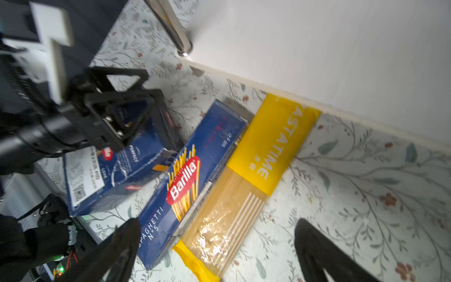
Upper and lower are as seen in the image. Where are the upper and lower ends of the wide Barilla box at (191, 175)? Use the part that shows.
(233, 111) and (136, 261)
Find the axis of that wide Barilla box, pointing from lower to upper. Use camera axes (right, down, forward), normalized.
(0.57, -0.82, 0.04)
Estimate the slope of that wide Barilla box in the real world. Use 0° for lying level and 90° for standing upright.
0°
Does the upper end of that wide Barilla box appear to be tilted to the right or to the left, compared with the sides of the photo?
right
